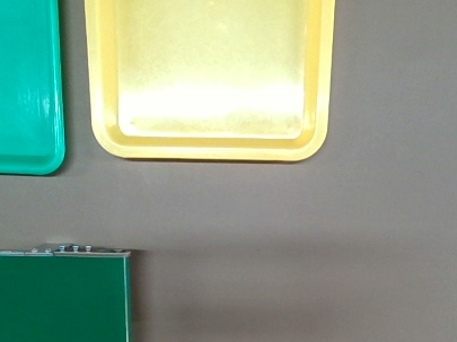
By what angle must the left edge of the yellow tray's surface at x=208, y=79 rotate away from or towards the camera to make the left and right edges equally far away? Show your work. Normal (right, down, forward): [-0.01, 0.02, -1.00]
Result: turn it 3° towards the camera
